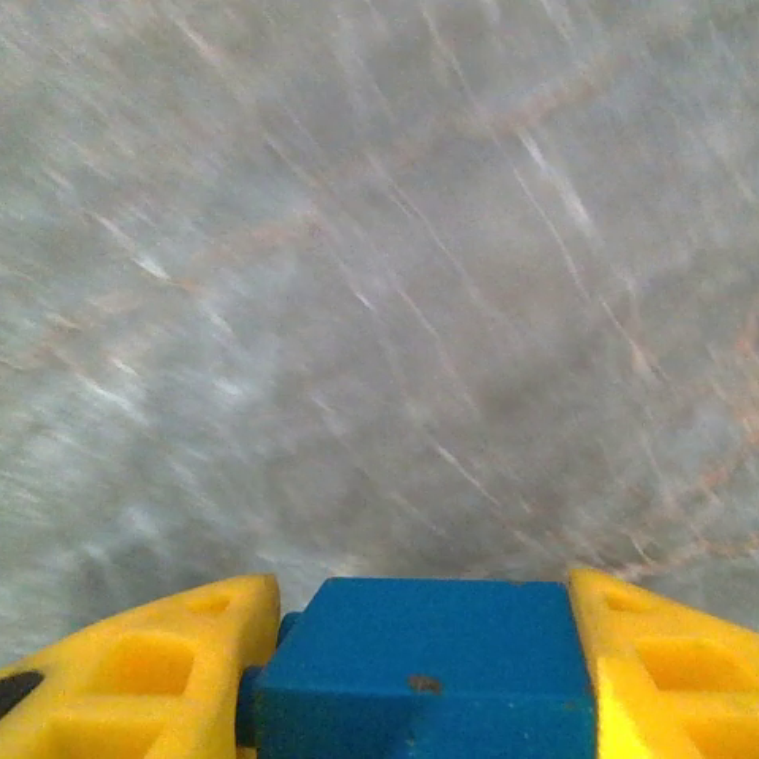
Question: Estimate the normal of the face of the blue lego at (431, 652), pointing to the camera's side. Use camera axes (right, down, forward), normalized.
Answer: (0.03, -0.99, -0.14)

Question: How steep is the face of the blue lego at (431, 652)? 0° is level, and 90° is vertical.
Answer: 83°

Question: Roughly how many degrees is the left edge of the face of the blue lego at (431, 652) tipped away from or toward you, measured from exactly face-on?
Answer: toward me by 5°

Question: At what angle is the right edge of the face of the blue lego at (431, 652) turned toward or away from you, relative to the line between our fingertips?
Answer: away from me by 2°

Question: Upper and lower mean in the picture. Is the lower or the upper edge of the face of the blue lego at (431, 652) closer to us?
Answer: the lower edge

